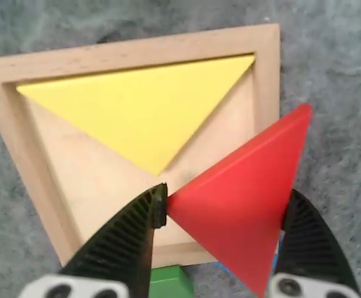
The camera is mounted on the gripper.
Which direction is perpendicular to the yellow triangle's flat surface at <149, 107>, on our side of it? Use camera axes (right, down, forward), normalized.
[0.03, 0.42, -0.91]
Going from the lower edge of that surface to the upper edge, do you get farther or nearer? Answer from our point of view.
Nearer
